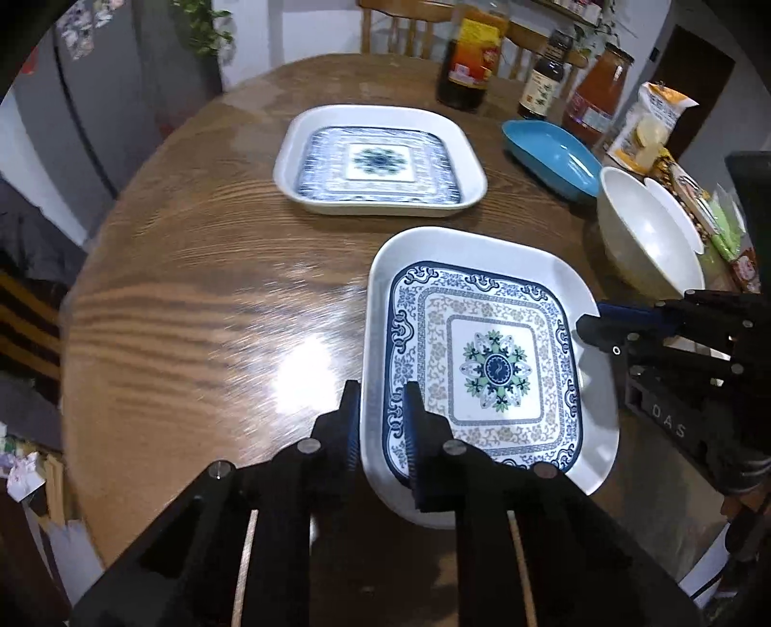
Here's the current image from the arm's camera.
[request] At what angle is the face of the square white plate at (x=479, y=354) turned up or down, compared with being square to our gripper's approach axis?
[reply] Up by 39 degrees
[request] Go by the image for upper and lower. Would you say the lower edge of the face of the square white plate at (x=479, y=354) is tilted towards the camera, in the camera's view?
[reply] Yep
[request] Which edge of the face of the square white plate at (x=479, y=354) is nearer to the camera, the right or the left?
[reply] Left
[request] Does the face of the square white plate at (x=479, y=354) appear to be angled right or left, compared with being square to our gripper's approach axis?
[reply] Right
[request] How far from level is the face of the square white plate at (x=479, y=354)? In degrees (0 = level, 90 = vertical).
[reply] 4 degrees
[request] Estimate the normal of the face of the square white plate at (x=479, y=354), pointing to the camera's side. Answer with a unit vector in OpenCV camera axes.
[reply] [0.16, -0.40, -0.90]
